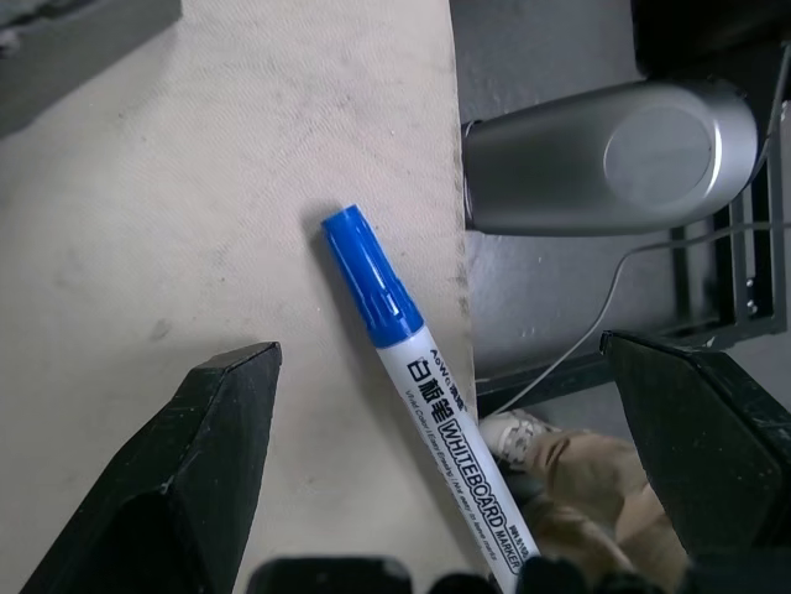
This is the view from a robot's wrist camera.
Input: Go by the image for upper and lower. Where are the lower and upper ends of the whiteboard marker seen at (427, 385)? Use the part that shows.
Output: (530, 583) and (337, 212)
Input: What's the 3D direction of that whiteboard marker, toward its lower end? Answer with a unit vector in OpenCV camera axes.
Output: (0.45, 0.88, 0.18)
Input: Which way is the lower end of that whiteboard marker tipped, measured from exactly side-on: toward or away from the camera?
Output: Away
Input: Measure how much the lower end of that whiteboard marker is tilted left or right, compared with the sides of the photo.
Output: Right by 27 degrees
